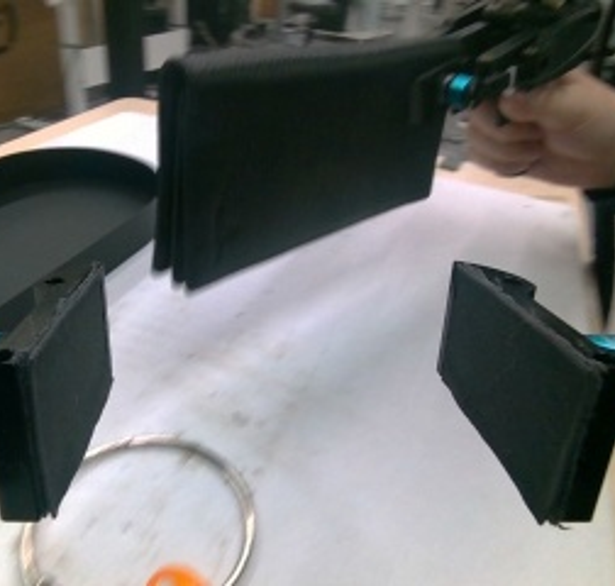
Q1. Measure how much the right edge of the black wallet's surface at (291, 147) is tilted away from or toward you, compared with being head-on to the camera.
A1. 46 degrees away

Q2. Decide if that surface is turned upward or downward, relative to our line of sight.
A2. down

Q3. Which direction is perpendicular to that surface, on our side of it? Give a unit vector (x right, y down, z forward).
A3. [0.72, 0.41, -0.57]

